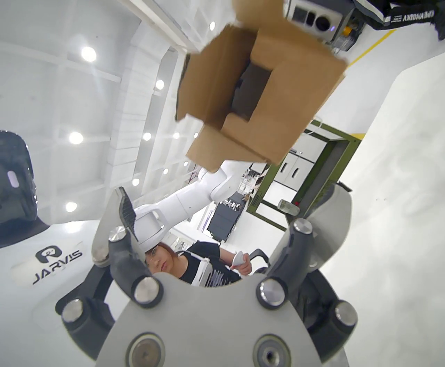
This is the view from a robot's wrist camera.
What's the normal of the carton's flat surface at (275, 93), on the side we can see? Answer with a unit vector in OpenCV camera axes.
(-0.33, 0.53, -0.78)
